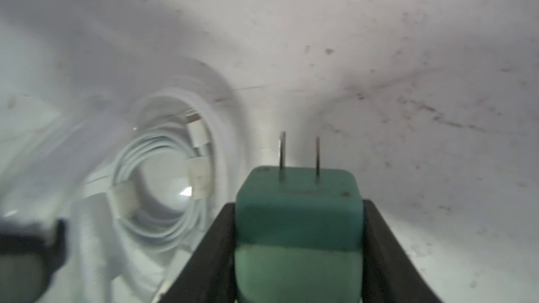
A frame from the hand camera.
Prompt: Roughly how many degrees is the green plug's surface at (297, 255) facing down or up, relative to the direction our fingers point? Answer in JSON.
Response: {"direction": "up", "degrees": 26}

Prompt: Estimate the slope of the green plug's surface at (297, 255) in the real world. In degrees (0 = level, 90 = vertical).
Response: 9°

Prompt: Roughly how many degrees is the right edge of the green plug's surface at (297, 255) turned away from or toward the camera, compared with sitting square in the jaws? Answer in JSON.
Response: {"direction": "toward", "degrees": 5}

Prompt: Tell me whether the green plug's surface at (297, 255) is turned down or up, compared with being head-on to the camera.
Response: down

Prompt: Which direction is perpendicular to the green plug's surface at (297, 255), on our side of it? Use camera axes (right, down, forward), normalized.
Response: [-0.18, 0.28, -0.94]

